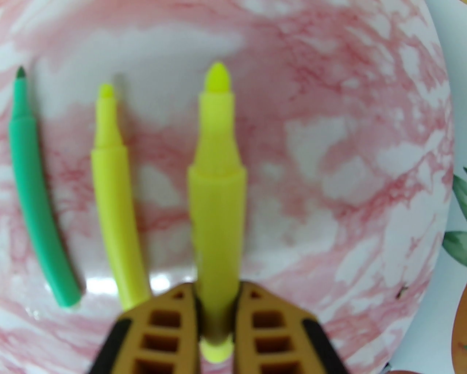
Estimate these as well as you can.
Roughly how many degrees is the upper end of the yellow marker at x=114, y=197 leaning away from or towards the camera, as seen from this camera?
towards by 11 degrees

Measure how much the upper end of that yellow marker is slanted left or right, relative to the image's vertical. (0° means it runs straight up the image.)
left by 9 degrees

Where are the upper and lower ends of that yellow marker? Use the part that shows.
x=105, y=84 and x=140, y=307

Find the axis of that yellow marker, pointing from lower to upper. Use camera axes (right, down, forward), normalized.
x=-0.09, y=-0.98, z=-0.16

